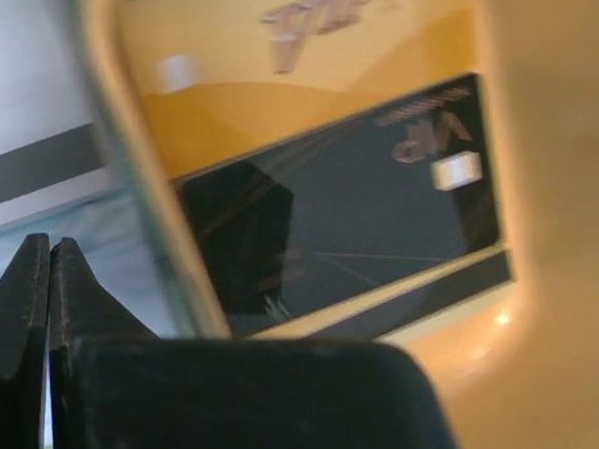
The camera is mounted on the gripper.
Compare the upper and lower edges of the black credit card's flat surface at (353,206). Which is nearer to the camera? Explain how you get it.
Normal (right, down, forward): [0.43, 0.38, -0.82]
Result: upper
